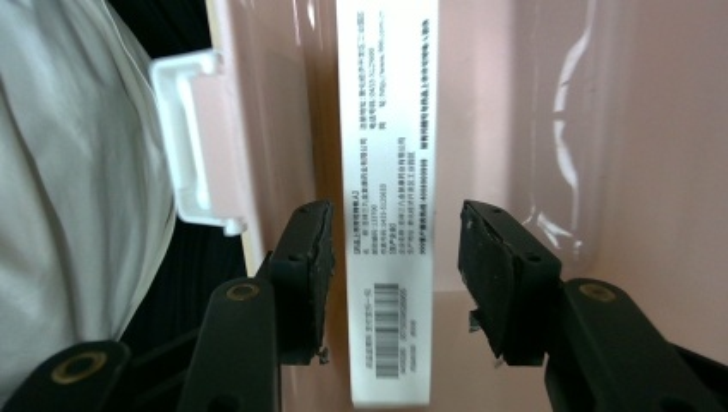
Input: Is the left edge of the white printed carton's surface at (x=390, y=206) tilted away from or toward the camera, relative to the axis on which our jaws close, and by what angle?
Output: away by 3°
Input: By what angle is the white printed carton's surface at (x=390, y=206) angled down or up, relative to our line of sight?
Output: down by 14°
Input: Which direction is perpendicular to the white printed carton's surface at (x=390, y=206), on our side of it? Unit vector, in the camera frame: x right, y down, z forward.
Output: (-0.04, 0.24, -0.97)
